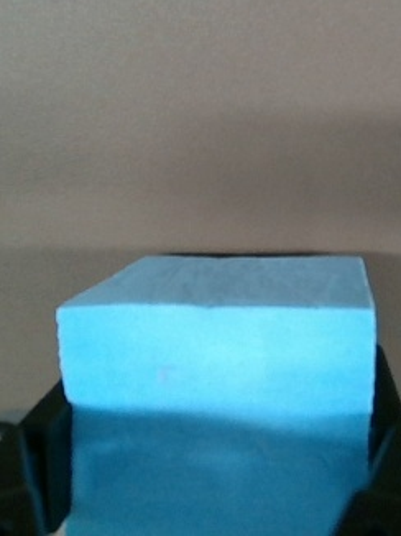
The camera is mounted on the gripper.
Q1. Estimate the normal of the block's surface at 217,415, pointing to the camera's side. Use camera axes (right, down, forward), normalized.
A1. [-0.15, 0.25, -0.96]

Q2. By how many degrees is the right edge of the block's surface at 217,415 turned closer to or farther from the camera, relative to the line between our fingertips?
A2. Closer by 2°.

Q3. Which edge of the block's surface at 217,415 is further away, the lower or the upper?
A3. Lower.

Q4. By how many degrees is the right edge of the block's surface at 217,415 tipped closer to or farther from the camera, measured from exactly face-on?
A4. Closer by 8°.

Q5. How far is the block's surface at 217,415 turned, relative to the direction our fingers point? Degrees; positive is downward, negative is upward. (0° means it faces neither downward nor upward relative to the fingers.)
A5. -3

